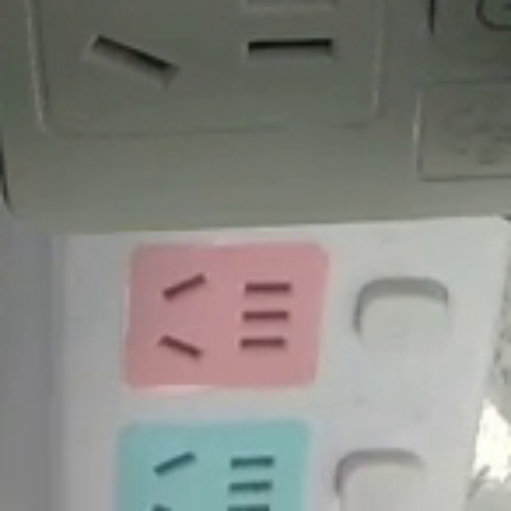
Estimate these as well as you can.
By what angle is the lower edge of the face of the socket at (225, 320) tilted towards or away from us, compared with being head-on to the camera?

Away by 51°.

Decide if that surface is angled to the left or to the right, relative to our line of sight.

Right.

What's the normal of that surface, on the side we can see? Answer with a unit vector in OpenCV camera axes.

[0.11, 0.75, -0.65]

